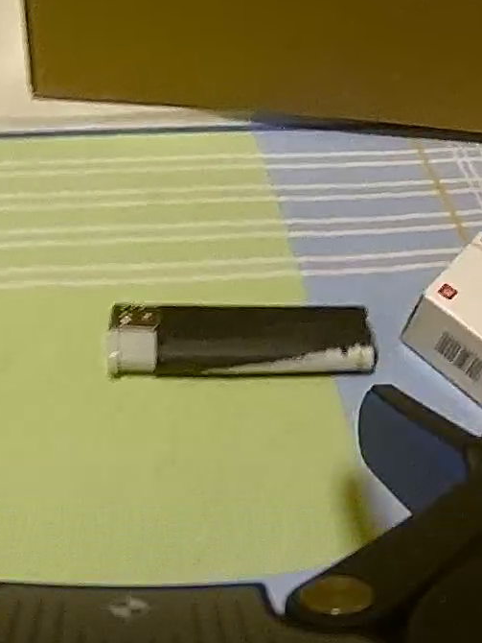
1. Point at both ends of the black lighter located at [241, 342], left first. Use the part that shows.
[106, 341] and [376, 340]
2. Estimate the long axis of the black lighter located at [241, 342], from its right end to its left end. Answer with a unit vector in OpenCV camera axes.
(-0.98, -0.01, -0.19)
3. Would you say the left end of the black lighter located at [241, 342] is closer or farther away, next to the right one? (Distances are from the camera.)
Closer
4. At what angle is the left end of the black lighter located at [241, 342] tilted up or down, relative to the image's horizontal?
0°
